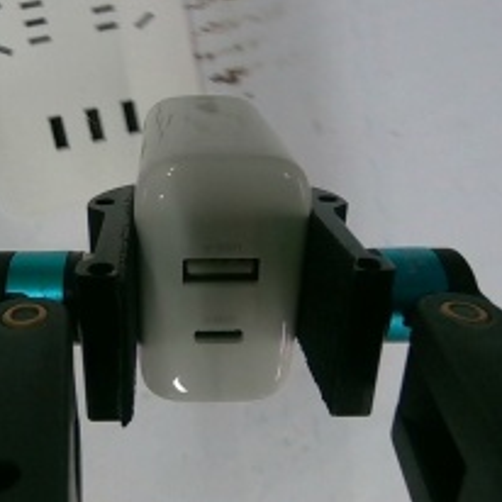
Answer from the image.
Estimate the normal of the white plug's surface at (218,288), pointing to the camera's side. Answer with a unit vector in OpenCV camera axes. x=0.16, y=0.36, z=-0.92
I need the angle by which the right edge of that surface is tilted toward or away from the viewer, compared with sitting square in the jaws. 0°
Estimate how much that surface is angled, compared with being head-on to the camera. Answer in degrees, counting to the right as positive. 7
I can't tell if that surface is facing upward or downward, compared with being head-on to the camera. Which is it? downward
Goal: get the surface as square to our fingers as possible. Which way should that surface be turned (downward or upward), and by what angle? turn it 1° upward
